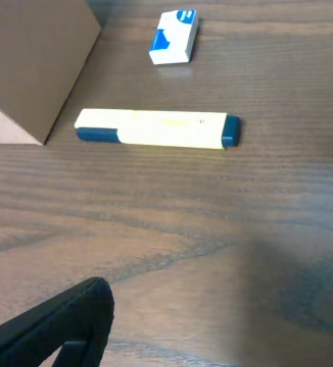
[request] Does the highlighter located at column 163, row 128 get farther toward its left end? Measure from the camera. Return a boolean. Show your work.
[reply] Ends: left column 75, row 126; right column 240, row 130
Axis, right to left (right, down, forward): x=-0.90, y=-0.05, z=0.43
Result: true
